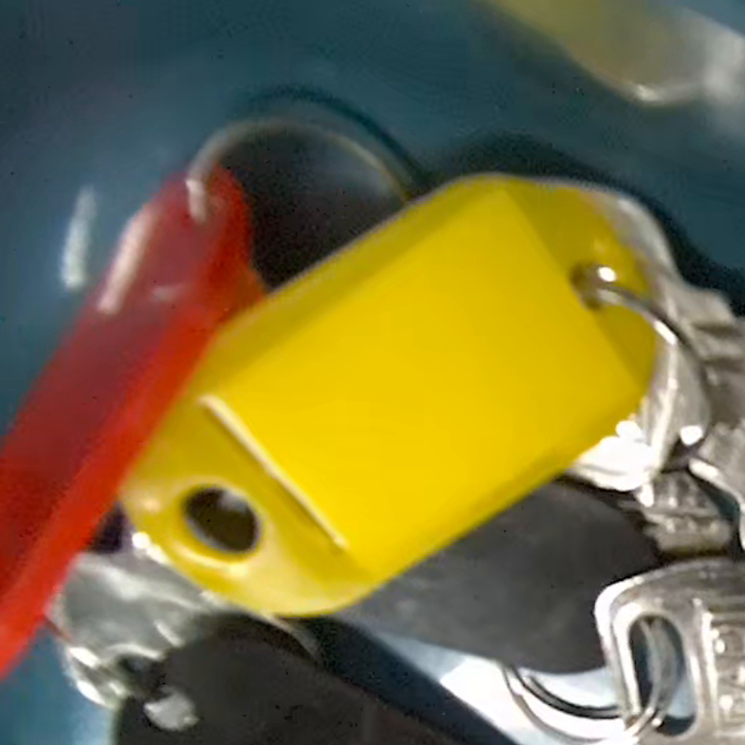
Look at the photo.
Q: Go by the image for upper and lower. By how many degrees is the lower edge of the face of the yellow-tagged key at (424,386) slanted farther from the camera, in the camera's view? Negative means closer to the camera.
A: 1
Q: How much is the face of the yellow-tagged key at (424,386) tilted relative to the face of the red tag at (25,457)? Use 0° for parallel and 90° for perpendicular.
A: 49 degrees
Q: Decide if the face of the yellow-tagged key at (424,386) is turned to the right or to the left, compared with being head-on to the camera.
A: to the left
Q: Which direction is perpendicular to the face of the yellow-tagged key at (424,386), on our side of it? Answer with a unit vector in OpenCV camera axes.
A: x=-0.24, y=0.01, z=-0.97
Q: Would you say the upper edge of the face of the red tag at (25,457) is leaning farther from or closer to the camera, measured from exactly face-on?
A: farther from the camera
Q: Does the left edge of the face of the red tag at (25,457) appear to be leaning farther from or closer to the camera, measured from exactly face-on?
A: farther from the camera
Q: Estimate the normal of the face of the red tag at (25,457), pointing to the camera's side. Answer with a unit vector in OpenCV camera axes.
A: x=-0.75, y=-0.43, z=-0.50
